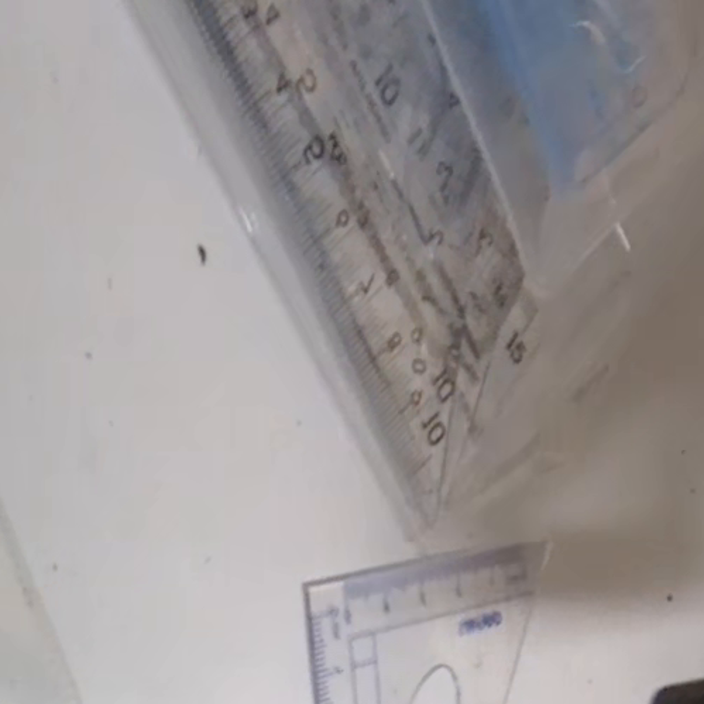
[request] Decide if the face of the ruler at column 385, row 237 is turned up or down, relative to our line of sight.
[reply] up
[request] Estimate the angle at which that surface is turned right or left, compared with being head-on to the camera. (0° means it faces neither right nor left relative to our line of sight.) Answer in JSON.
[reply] {"direction": "right", "degrees": 45}
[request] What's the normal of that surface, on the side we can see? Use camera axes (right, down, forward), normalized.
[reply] x=0.67, y=-0.17, z=-0.72
